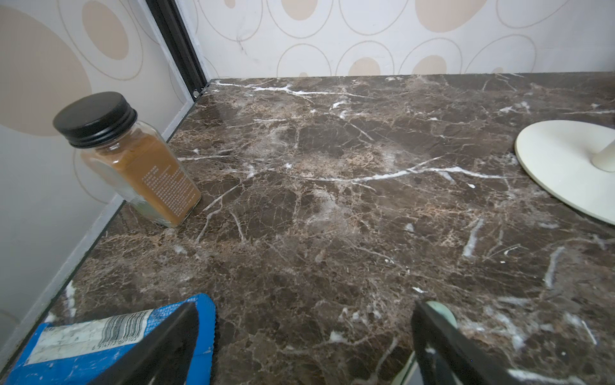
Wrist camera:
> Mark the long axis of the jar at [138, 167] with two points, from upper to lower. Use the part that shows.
[77, 100] and [185, 219]
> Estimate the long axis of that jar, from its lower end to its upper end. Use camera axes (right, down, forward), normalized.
[-0.11, -0.64, -0.76]
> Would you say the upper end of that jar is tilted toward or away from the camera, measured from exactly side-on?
toward the camera
